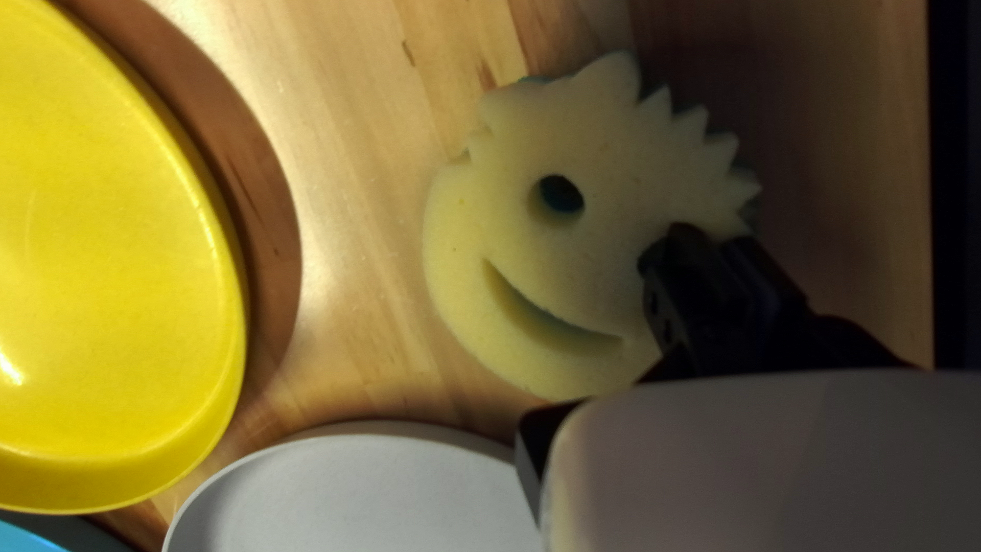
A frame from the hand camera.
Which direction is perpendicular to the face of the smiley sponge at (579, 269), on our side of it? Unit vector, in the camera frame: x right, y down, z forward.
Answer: (-0.16, 0.33, -0.93)
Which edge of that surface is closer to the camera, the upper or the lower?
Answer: upper
